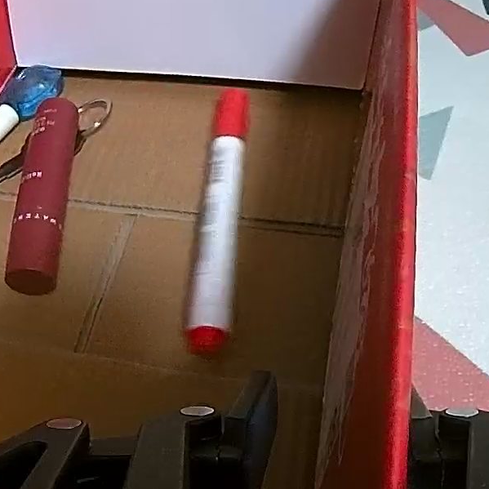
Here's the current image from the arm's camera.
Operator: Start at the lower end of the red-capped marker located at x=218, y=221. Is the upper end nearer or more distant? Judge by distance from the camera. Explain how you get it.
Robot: Ends: upper x=235, y=88; lower x=205, y=355
Axis, lower to upper (right, down, forward): (0.06, -0.79, 0.60)
Result: more distant
